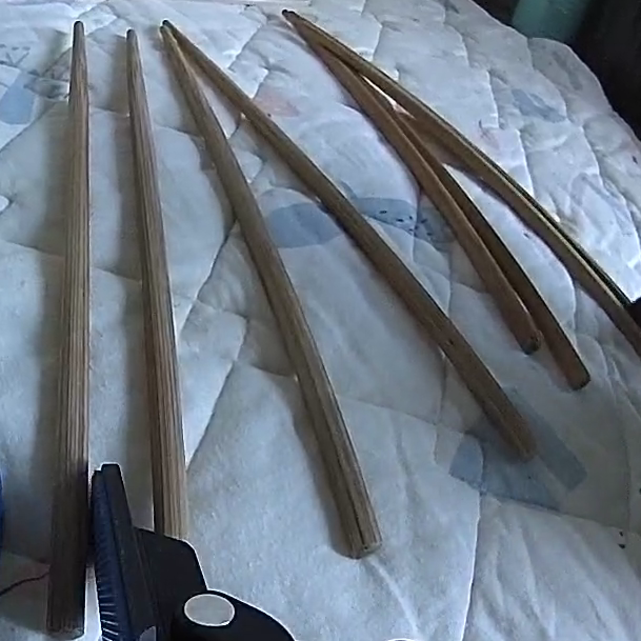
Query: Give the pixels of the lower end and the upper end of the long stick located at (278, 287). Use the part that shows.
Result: (368, 553) and (161, 31)
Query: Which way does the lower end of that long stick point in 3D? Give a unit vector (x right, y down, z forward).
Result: (0.33, 0.76, -0.56)
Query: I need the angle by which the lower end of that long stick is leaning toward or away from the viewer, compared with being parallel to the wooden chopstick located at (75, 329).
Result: away by 3 degrees
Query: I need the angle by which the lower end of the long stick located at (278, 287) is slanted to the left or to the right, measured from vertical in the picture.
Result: right by 22 degrees
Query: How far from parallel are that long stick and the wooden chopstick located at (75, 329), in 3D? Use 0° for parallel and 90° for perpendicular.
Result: 7 degrees
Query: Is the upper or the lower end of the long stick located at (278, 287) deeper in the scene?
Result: upper
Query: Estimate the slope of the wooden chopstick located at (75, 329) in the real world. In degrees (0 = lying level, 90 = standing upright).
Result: 1 degree
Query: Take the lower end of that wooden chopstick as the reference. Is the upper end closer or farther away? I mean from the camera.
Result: farther away
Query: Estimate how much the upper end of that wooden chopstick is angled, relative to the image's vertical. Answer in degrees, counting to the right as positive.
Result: 1
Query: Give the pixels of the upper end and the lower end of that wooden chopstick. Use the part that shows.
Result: (79, 22) and (66, 636)
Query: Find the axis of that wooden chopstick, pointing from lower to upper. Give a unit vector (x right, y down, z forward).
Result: (-0.22, -0.76, 0.60)
